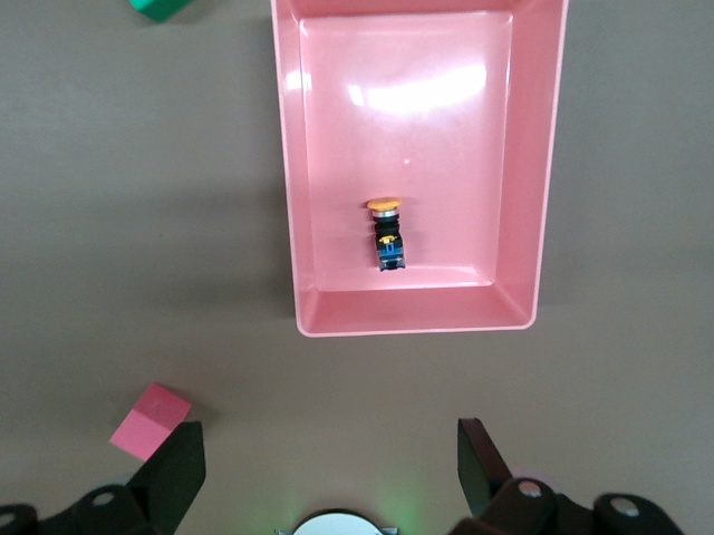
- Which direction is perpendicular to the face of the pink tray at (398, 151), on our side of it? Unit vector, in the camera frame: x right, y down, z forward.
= [0.00, 0.32, -0.95]
